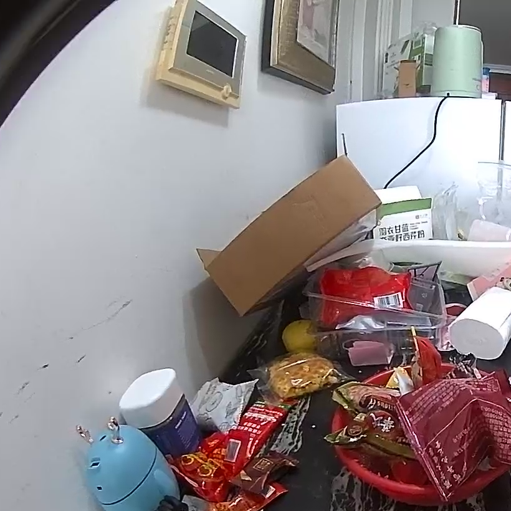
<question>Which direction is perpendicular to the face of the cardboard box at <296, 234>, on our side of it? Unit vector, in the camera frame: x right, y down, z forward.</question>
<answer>(-0.22, 0.01, -0.98)</answer>
